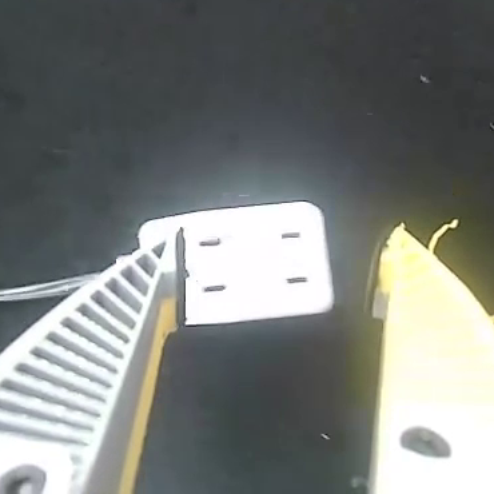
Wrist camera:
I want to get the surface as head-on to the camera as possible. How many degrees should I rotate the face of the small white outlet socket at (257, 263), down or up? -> turn it 7 deg down
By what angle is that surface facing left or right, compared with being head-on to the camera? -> 6 deg right
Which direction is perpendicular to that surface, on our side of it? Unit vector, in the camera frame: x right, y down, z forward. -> [0.09, -0.14, -0.99]
